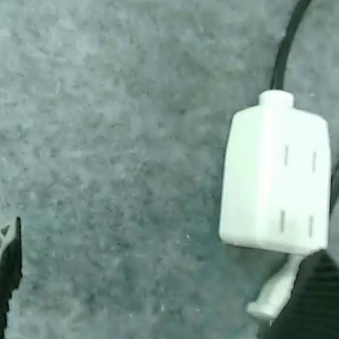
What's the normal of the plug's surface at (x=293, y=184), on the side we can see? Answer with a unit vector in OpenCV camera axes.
x=0.43, y=-0.09, z=-0.90
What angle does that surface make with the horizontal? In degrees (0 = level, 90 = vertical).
6 degrees
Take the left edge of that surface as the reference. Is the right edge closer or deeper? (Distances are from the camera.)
deeper
